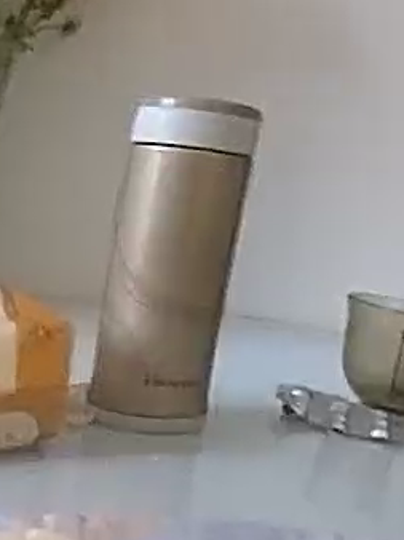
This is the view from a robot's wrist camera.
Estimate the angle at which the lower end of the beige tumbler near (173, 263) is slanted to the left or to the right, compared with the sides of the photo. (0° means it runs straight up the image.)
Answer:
10 deg left
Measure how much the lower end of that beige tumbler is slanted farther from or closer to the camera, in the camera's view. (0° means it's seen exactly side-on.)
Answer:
4 deg farther
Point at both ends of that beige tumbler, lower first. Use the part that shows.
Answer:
(145, 431) and (206, 98)
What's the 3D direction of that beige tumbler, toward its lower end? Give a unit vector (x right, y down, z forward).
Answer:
(-0.16, 0.98, 0.08)
